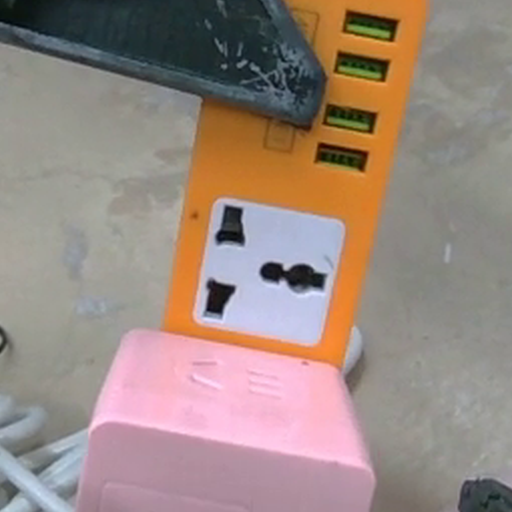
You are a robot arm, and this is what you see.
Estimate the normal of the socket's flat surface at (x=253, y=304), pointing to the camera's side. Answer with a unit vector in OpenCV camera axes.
[0.02, 0.20, -0.98]
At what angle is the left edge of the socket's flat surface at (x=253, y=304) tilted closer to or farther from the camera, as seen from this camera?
1° closer
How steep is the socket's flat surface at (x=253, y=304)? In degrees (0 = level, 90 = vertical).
54°
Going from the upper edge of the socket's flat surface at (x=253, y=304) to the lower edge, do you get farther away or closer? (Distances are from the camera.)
farther away
